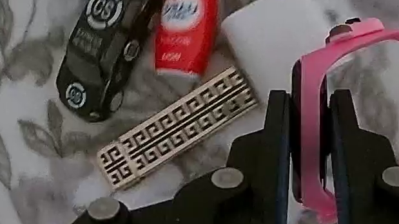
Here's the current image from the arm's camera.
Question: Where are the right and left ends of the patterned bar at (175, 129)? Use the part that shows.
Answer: (247, 82) and (104, 175)

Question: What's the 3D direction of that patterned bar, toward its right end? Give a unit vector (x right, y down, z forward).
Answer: (0.82, -0.55, -0.15)

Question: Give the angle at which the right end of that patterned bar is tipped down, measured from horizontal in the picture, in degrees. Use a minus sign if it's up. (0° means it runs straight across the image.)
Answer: -33

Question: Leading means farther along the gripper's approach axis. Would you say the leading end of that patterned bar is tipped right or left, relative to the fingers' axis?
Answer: Right

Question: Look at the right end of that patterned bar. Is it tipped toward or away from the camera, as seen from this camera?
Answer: Toward

